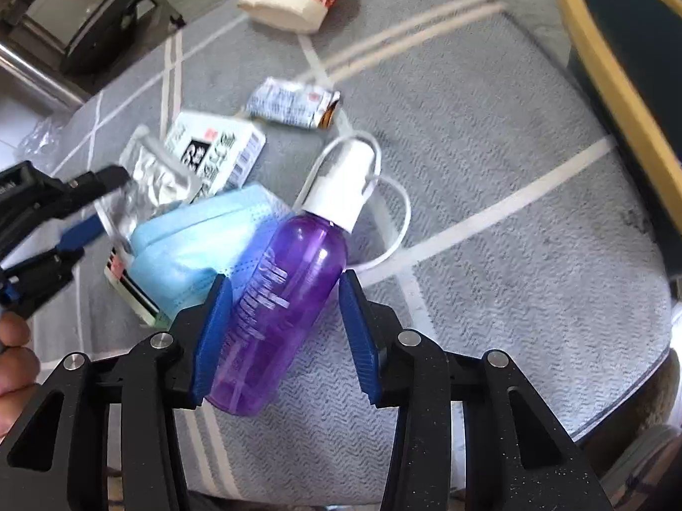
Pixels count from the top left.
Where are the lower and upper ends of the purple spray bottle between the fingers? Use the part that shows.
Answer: <225, 411> and <361, 141>
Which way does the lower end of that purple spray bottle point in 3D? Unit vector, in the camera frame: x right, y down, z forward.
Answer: (-0.42, 0.90, -0.11)
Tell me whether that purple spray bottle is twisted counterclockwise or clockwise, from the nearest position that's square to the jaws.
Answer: Clockwise.
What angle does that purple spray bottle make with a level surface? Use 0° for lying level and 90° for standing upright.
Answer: 3°.
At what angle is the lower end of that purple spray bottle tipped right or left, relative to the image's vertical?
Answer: 27° left.
